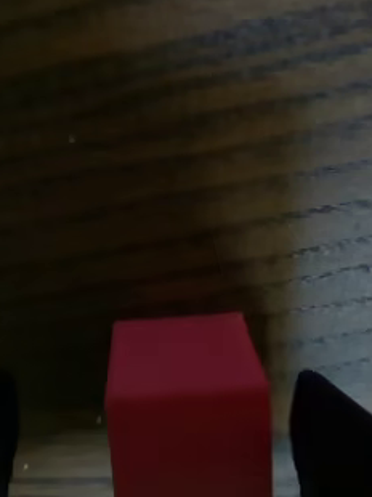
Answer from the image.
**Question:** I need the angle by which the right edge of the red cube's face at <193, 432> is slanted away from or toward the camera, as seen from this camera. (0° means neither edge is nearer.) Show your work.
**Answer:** Normal (right, down, forward): (0.10, 0.18, -0.98)
Result: 7° away from the camera.

